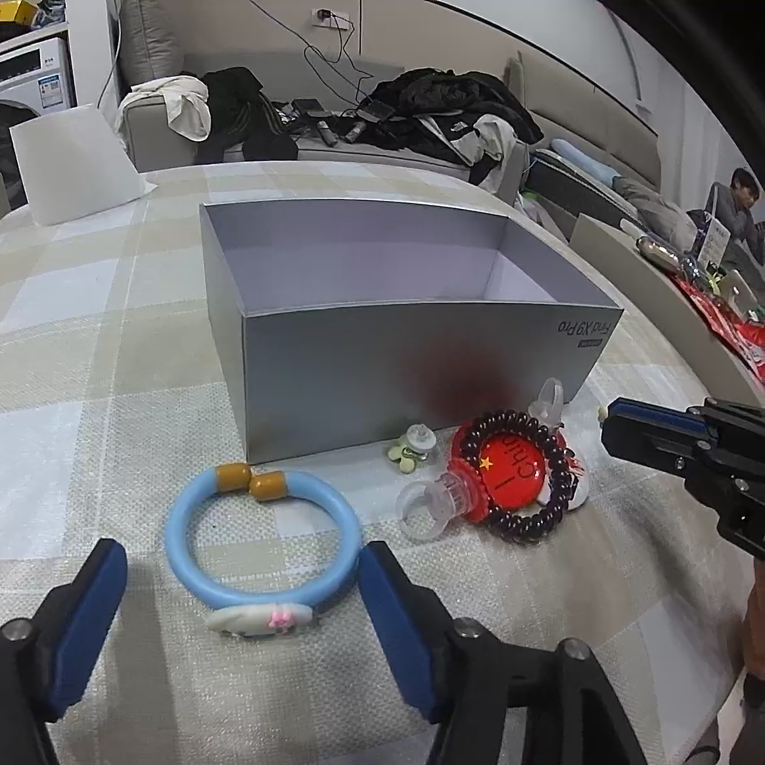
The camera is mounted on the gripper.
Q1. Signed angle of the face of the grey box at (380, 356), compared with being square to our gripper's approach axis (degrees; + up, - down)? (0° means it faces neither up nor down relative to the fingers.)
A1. -36

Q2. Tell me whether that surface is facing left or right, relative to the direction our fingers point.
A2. Right

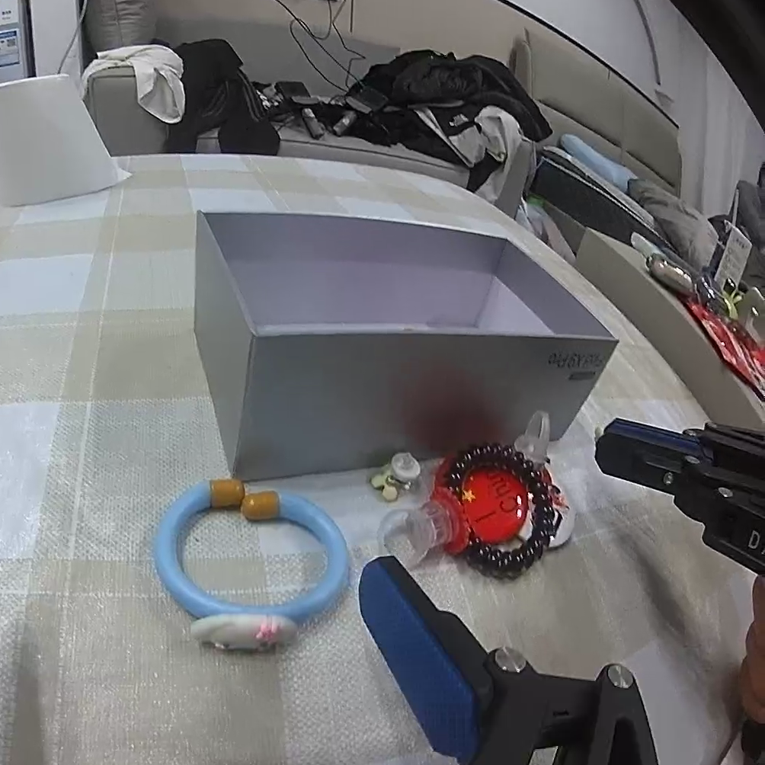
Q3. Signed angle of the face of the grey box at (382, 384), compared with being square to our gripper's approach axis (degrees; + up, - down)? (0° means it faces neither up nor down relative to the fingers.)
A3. -30

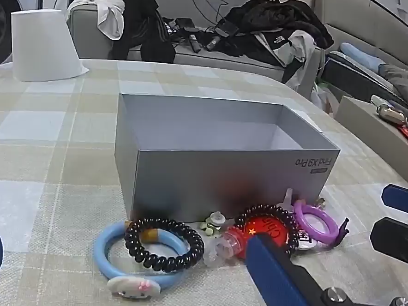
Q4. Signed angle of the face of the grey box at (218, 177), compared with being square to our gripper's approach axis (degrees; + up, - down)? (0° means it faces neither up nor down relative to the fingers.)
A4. -16

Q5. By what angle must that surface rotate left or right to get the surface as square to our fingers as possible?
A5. Turn it 5° left

